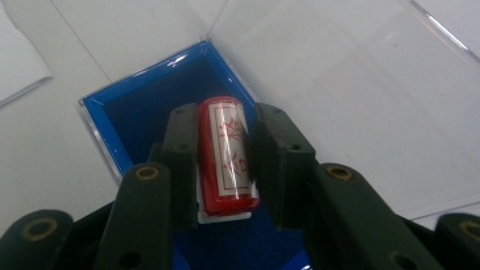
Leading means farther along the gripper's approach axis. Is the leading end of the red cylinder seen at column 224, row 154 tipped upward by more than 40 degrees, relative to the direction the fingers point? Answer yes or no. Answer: Yes.
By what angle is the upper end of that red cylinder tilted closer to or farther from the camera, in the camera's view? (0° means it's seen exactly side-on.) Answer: 12 degrees farther.
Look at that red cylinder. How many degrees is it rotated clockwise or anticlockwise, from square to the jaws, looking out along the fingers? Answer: 4 degrees anticlockwise.
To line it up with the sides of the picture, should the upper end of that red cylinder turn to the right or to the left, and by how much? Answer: Turn it 4 degrees right.
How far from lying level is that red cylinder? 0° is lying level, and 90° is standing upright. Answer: 3 degrees.
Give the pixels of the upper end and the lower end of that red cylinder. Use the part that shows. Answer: column 219, row 96 and column 228, row 215
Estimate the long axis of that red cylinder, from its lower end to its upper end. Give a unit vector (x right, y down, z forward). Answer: (-0.09, -0.96, 0.25)
